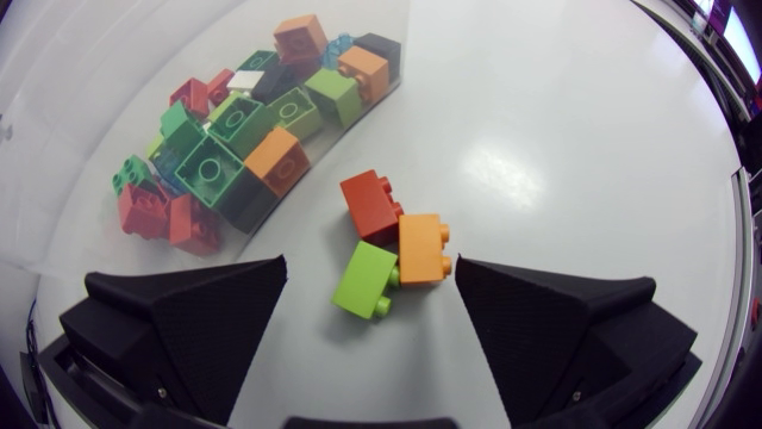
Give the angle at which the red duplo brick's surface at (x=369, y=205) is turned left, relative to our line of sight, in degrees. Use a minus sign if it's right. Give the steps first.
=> Normal (right, down, forward): x=-0.08, y=-0.34, z=-0.94
Result: 7
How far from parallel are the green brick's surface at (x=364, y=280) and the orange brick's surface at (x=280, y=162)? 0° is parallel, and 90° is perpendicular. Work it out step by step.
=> Normal (right, down, forward): x=-0.08, y=-0.34, z=-0.94
Other normal: x=0.78, y=0.59, z=-0.20
Result: 86 deg
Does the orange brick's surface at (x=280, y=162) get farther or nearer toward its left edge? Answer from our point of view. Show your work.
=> Normal (right, down, forward): x=0.78, y=0.59, z=-0.20
Result: nearer
